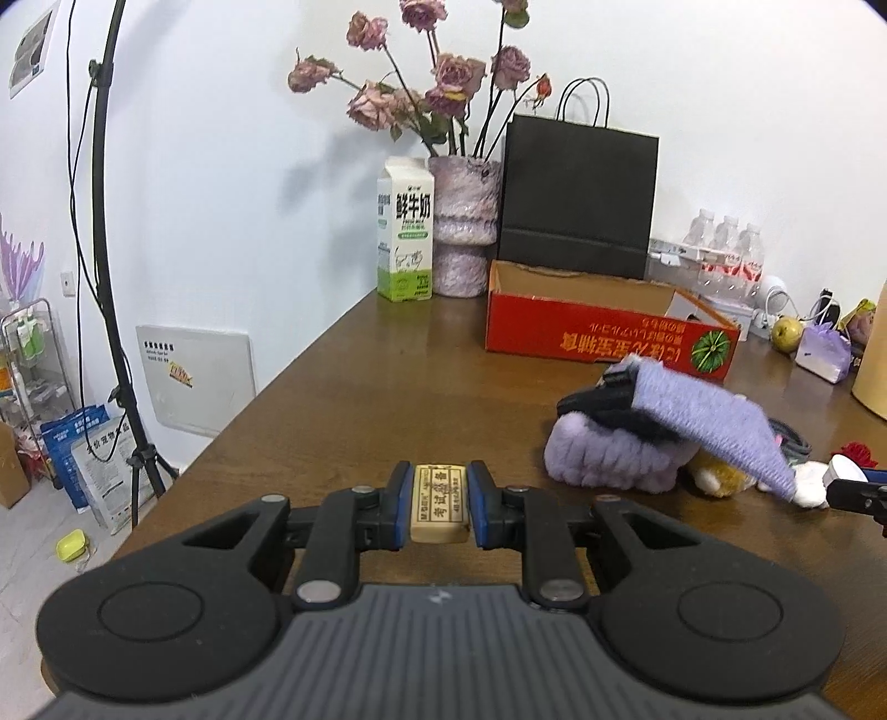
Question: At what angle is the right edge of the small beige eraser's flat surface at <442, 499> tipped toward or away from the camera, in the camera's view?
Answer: 1 degree away

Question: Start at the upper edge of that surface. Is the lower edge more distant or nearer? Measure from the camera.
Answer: nearer

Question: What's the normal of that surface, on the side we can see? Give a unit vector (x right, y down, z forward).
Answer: x=0.02, y=-0.76, z=-0.65

